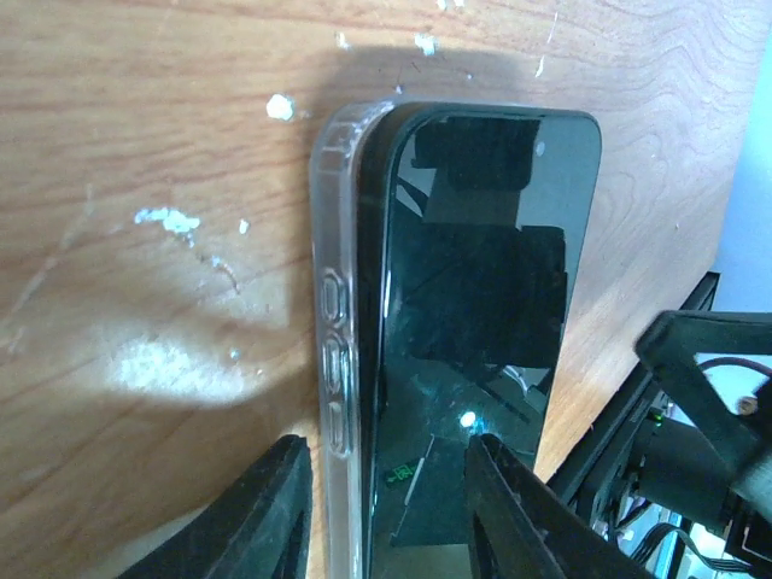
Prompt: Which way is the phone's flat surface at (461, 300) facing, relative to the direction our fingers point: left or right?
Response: Right.

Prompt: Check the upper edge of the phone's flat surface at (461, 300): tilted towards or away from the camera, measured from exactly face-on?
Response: Towards the camera.

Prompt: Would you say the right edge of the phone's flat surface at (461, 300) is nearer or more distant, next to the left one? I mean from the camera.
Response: More distant.

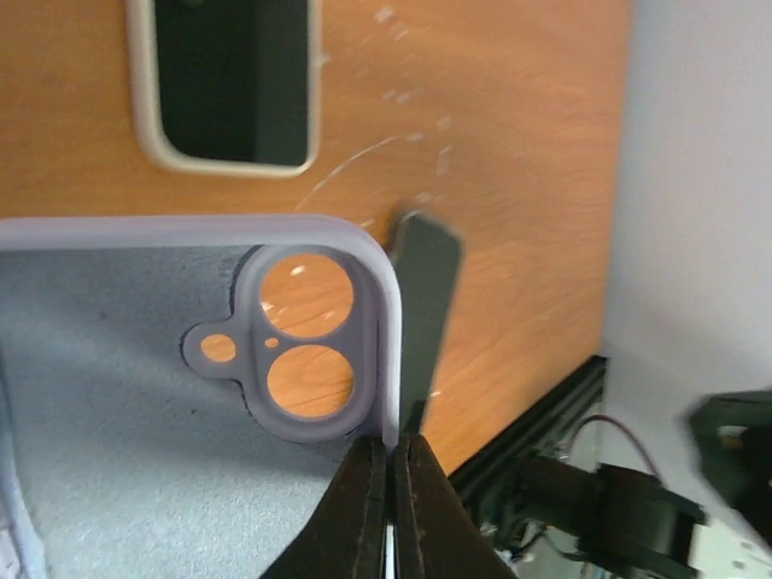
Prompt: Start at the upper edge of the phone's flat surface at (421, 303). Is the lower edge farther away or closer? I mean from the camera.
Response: Farther away.

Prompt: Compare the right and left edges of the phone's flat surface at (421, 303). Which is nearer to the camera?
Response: The left edge.

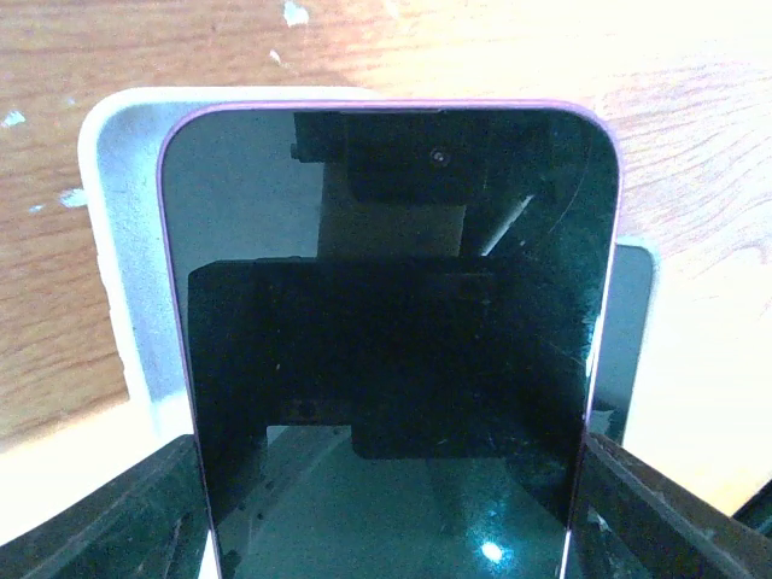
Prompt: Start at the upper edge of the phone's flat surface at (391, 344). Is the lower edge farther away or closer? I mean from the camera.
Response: Farther away.

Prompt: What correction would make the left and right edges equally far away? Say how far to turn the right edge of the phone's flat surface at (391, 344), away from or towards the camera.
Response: Turn it 2 deg towards the camera.

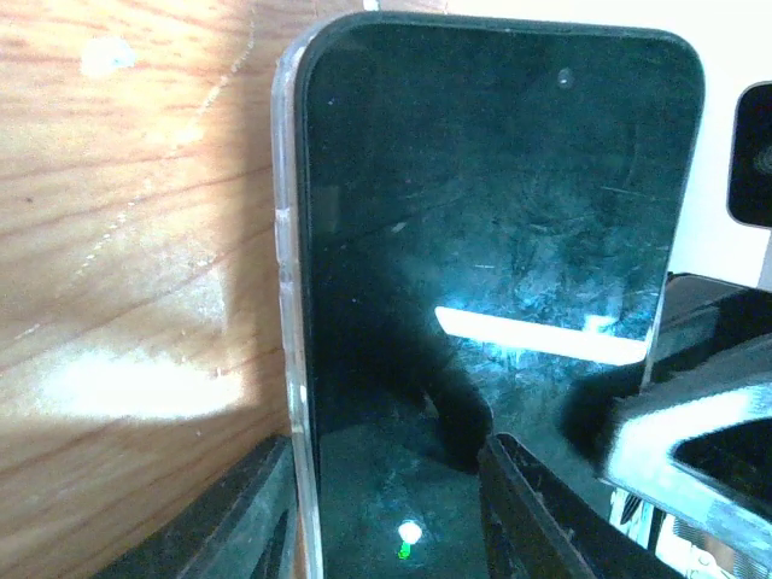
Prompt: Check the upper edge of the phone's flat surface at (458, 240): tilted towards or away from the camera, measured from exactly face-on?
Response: Towards the camera.

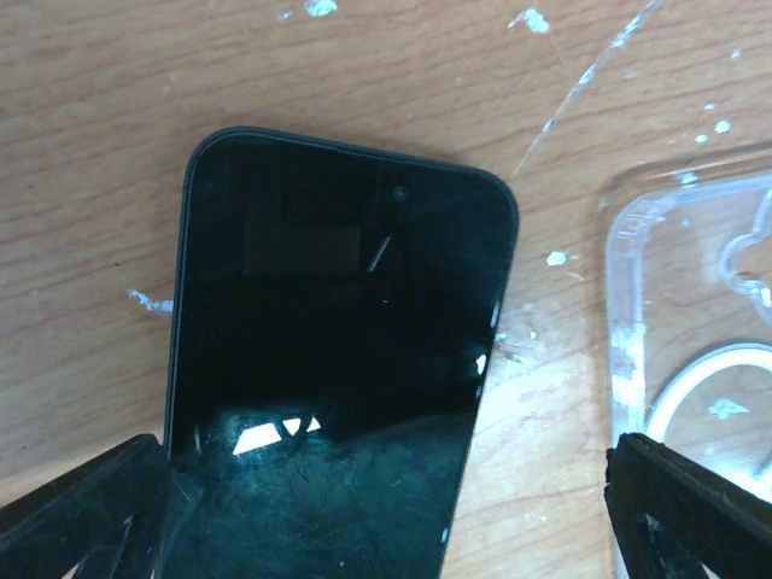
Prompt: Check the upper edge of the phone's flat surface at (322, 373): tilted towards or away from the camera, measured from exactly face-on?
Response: Towards the camera.

